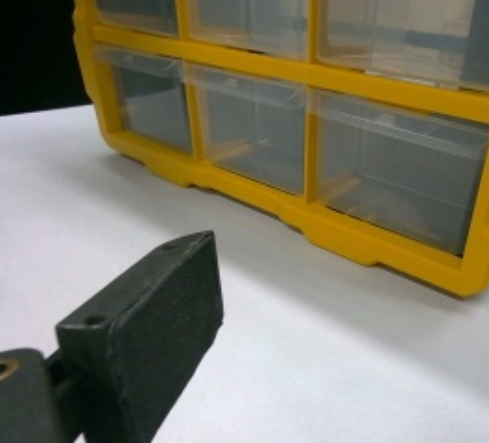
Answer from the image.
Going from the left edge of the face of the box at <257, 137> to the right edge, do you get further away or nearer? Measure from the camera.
Nearer.

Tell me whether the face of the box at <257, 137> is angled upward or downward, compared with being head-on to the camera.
Downward.

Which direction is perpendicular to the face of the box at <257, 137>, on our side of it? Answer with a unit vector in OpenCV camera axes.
x=-0.73, y=0.38, z=-0.57

